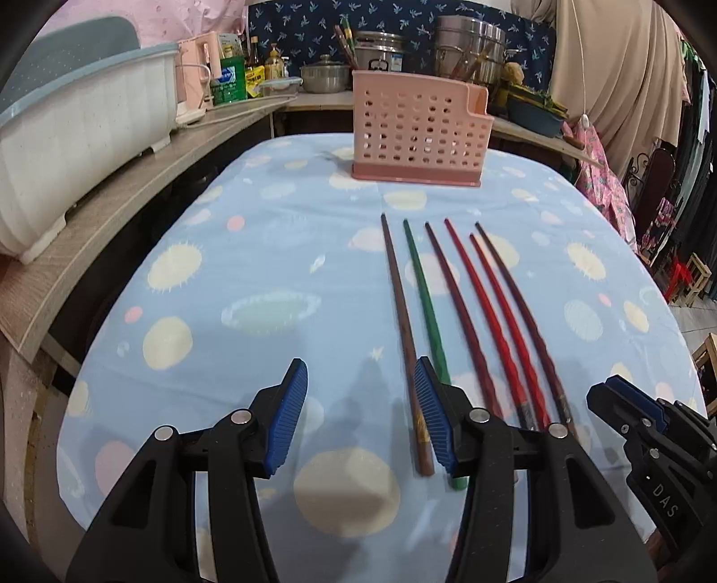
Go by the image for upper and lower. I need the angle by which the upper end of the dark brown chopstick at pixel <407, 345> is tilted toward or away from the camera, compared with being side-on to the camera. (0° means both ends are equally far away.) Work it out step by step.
Ends: upper <383, 214>; lower <425, 476>
Axis, lower to upper (right, down, forward): x=-0.04, y=-0.74, z=0.67
Result: Away by 39 deg.
